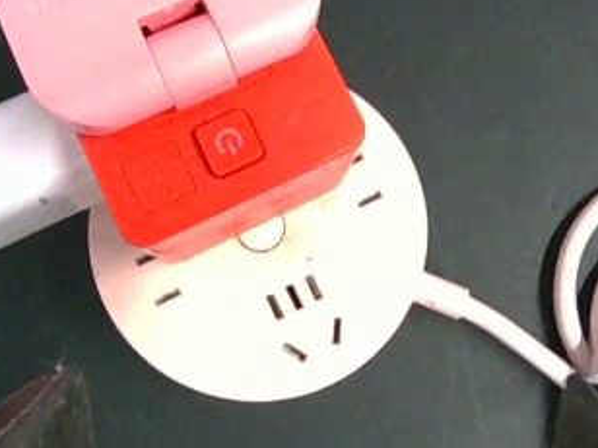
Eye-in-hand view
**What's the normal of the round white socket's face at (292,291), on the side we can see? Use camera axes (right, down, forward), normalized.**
(0.07, -0.04, -1.00)

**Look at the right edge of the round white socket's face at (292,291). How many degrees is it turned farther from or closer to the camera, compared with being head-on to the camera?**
4° farther

